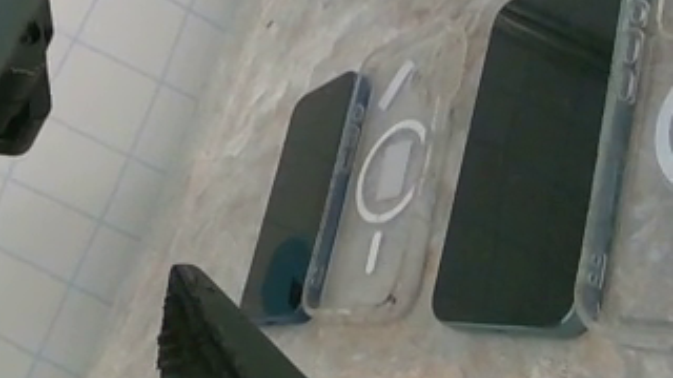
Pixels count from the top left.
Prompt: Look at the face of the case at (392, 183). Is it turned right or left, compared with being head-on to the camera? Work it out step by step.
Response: Normal (right, down, forward): (-0.80, -0.40, -0.45)
Result: left

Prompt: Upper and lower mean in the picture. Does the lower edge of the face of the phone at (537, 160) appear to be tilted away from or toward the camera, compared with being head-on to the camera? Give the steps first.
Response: Normal (right, down, forward): (-0.82, -0.38, -0.43)
Result: toward the camera

